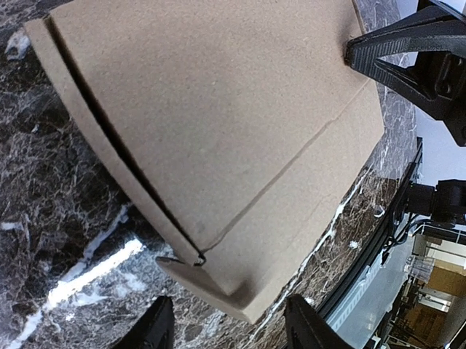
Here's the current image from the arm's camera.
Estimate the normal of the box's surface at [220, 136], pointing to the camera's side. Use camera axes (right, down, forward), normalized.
(0.62, 0.13, -0.78)
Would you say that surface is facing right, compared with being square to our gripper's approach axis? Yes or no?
Yes
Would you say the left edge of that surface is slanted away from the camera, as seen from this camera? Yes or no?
No
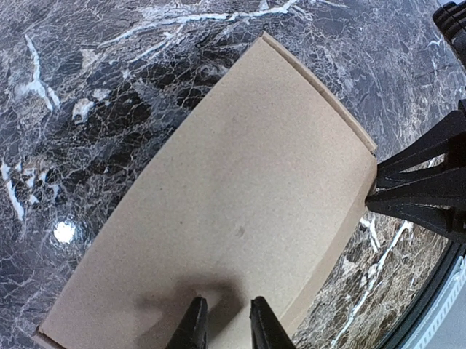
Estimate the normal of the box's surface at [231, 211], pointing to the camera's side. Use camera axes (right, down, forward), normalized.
(0.29, -0.02, -0.96)
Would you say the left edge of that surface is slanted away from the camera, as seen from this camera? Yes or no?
No
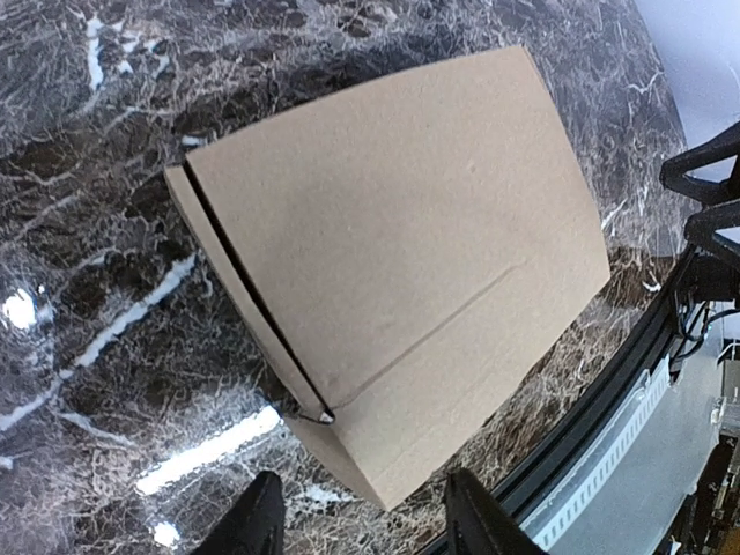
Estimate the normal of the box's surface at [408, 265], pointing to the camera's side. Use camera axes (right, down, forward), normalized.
(0.47, -0.02, -0.88)
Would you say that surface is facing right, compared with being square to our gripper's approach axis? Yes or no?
Yes
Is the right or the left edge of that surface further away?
The right edge
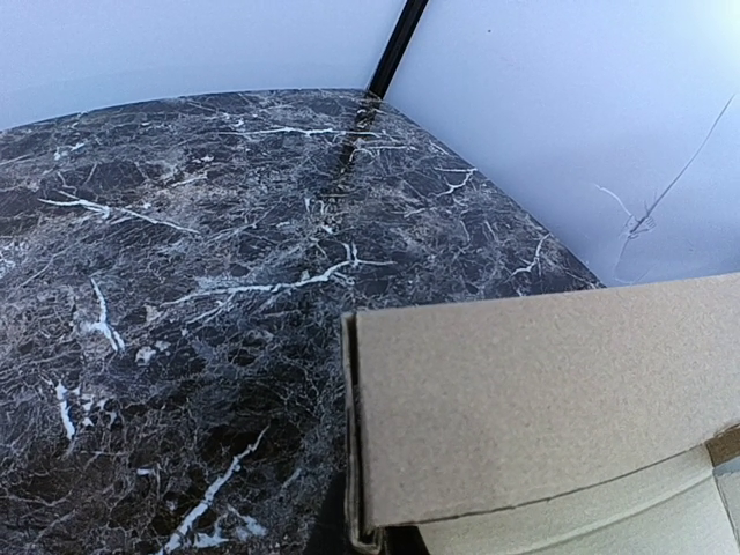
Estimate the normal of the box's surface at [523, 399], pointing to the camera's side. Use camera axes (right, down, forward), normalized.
(-0.03, -0.77, -0.64)
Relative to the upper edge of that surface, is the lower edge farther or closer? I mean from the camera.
Closer
